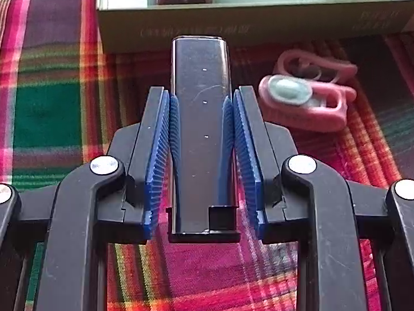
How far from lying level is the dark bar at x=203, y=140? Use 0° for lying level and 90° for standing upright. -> 5 degrees.
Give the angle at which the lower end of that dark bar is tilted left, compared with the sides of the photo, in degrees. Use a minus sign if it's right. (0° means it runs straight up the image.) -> -2
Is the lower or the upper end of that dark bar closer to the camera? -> Lower.
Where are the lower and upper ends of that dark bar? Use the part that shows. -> x=206, y=242 and x=199, y=36
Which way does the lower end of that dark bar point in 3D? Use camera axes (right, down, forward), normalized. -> [0.04, 0.97, -0.24]
